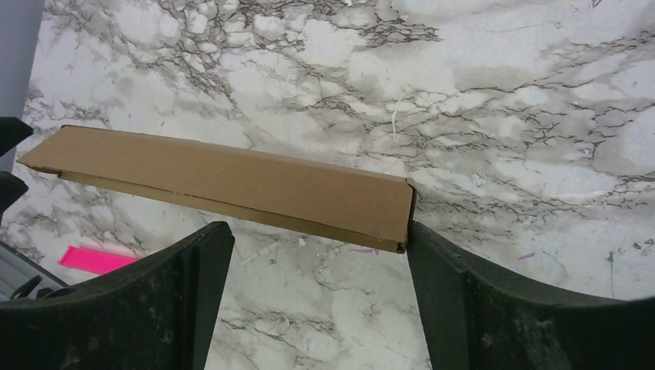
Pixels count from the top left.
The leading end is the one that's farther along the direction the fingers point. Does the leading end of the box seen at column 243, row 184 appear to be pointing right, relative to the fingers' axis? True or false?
false
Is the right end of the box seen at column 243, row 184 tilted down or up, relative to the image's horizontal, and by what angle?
down by 11°
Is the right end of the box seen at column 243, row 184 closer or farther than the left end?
closer
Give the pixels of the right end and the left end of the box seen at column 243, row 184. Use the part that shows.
column 412, row 217 and column 22, row 140
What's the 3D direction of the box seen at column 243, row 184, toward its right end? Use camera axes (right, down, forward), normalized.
(0.96, 0.18, -0.23)
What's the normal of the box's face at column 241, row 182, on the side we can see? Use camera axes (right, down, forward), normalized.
(-0.08, -0.59, -0.80)
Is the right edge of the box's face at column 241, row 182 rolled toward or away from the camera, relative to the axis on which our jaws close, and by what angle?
toward the camera by 4°
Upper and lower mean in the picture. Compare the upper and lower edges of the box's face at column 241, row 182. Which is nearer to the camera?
the lower edge
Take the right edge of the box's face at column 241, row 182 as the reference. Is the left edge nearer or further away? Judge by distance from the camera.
further away
